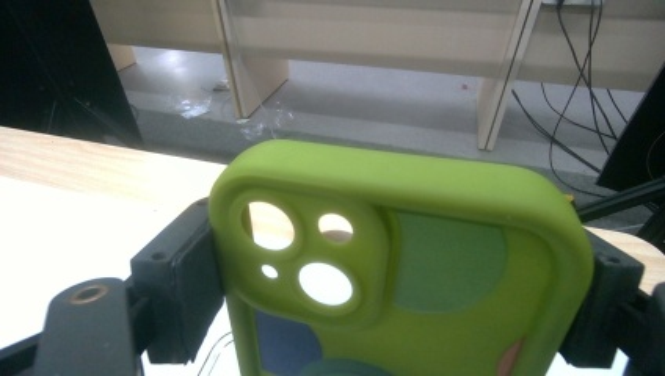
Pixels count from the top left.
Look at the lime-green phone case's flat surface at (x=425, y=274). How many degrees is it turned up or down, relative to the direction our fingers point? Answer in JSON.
{"direction": "down", "degrees": 8}

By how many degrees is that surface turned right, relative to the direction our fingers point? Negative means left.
-14

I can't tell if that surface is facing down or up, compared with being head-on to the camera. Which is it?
Down.

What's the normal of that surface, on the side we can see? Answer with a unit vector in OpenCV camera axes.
x=-0.23, y=0.43, z=-0.87

